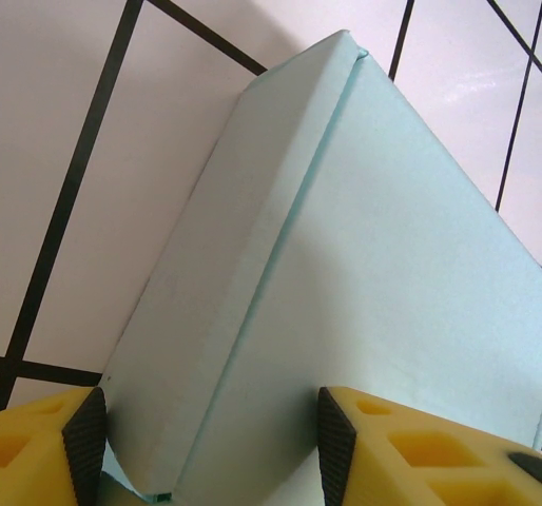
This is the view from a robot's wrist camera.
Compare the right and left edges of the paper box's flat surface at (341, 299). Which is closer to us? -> the left edge
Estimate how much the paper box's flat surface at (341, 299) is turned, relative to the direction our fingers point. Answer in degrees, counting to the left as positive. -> -31
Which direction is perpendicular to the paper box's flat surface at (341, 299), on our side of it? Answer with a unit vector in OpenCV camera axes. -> [0.62, 0.06, -0.78]
